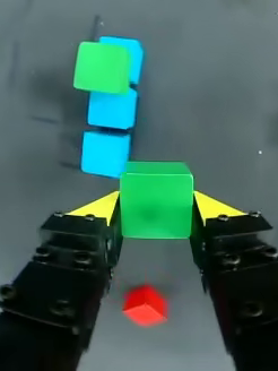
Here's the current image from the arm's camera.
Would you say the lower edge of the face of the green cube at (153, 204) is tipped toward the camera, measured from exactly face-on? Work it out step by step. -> Normal (right, down, forward): (-0.11, 0.25, -0.96)
Result: No
